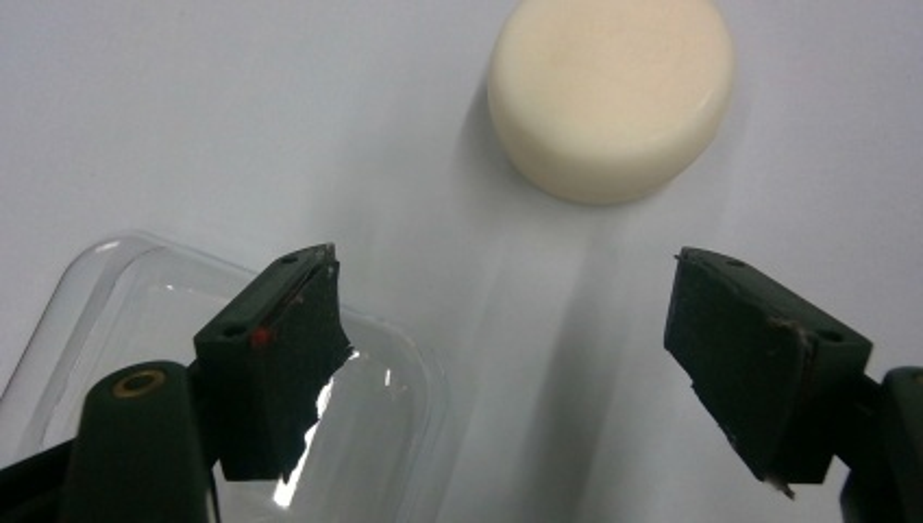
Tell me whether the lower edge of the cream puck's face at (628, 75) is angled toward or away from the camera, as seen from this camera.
toward
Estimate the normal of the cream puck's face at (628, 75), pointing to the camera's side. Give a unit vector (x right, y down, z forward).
(-0.15, -0.20, -0.97)
